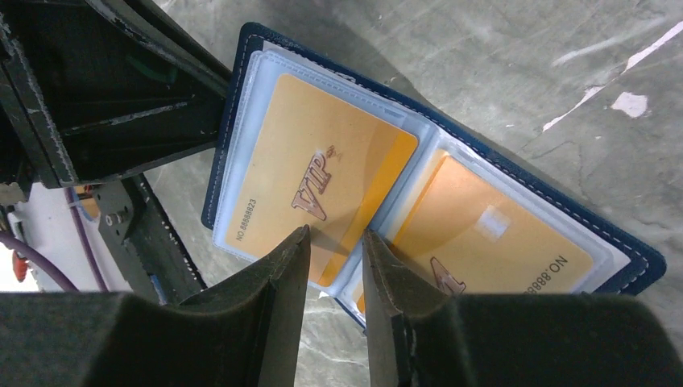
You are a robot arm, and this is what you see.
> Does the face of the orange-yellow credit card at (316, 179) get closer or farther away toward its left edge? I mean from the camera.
farther away
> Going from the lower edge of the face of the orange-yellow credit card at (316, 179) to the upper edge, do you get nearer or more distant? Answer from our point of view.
nearer
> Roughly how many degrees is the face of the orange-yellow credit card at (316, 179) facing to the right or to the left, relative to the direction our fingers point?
14 deg left
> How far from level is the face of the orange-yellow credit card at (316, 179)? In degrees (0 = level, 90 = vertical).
23 deg
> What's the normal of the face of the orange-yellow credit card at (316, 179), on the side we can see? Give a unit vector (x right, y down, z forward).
[-0.25, 0.39, -0.89]
